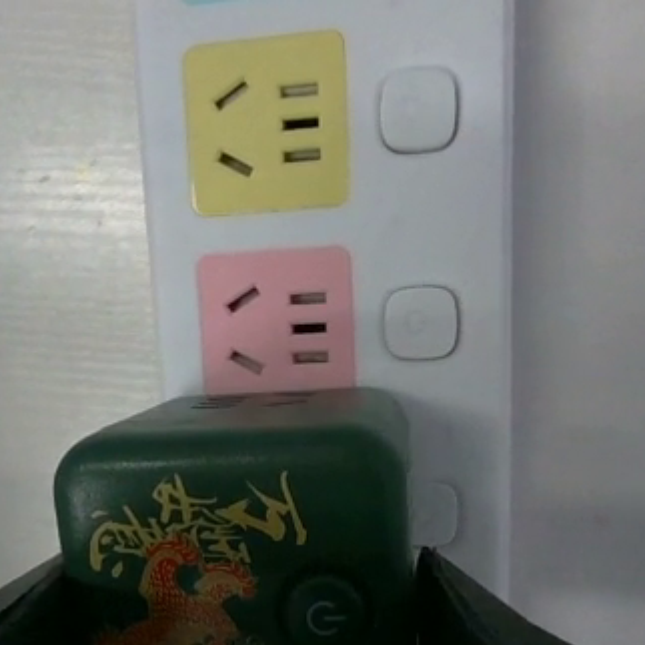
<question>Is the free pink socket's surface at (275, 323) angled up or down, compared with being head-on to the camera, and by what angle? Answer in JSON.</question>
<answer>{"direction": "down", "degrees": 2}</answer>
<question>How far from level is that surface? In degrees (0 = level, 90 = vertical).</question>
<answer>1 deg</answer>
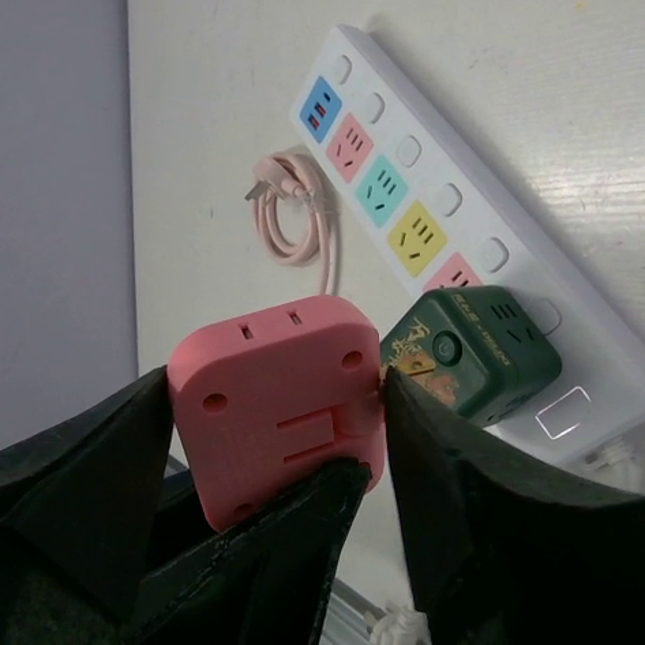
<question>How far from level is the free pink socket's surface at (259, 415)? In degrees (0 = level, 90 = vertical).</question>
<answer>72 deg</answer>
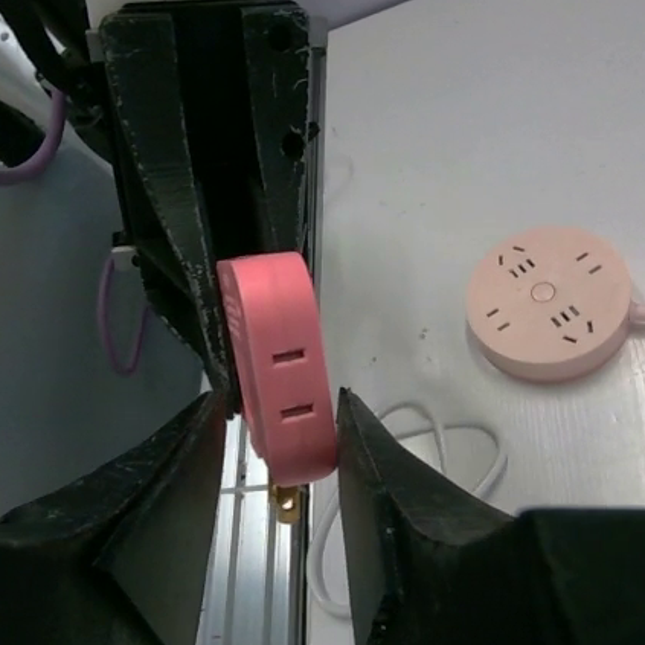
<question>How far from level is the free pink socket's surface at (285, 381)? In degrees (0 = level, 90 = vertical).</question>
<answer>52 deg</answer>
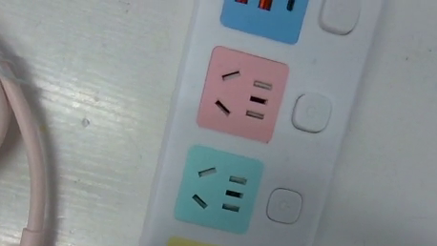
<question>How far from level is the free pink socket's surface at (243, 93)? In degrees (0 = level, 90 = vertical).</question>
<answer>1 deg</answer>
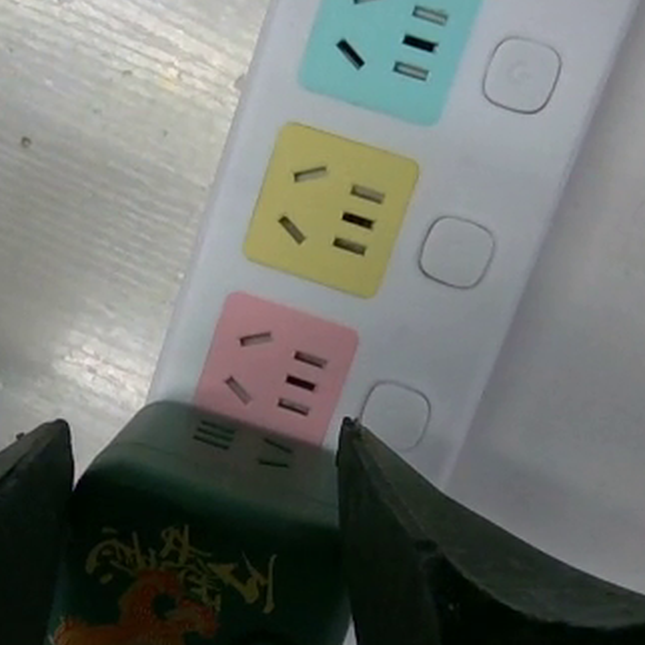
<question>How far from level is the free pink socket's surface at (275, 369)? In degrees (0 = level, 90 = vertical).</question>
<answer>1 deg</answer>
